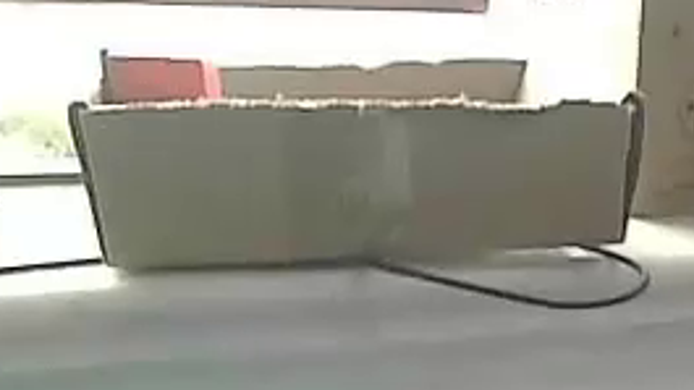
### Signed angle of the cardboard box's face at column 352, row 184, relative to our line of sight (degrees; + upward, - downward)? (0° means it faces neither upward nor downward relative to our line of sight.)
-26

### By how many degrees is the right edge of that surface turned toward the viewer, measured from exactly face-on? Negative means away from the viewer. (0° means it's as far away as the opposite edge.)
-7

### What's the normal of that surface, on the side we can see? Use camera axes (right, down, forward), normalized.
(0.10, 0.44, -0.89)

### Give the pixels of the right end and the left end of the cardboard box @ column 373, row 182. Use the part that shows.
column 639, row 174 and column 83, row 191

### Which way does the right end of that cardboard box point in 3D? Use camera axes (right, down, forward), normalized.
(0.99, -0.07, 0.07)

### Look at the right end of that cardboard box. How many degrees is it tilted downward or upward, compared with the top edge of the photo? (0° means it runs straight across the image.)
upward by 2°

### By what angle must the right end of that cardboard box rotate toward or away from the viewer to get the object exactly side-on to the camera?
turn it toward the viewer by 6°

